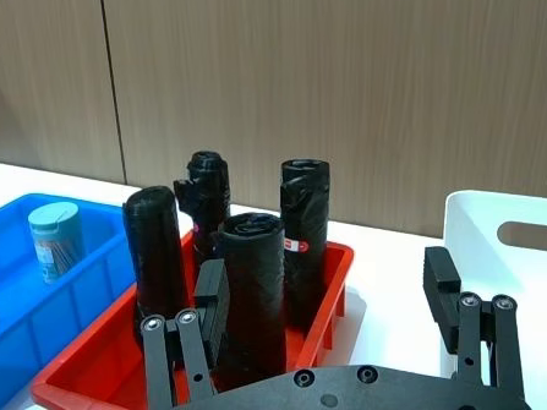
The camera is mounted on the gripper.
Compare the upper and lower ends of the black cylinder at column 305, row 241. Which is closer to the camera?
the upper end
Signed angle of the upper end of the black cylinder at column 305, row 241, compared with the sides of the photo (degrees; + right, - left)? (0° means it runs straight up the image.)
1
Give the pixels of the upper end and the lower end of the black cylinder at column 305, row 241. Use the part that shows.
column 307, row 159 and column 303, row 329
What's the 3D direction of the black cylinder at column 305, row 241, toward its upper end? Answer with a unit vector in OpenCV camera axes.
(0.00, -0.92, -0.38)
